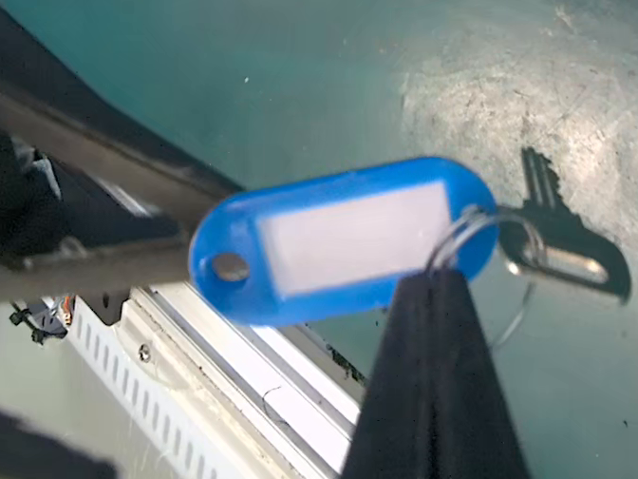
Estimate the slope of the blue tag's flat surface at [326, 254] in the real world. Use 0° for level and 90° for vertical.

32 degrees

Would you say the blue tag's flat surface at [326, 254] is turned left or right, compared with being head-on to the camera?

left

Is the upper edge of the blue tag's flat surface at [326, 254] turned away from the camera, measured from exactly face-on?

no

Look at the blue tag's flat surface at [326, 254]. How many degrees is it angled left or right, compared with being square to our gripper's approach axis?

left by 2 degrees

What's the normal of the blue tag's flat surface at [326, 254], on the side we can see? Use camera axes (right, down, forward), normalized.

[-0.17, 0.53, -0.83]

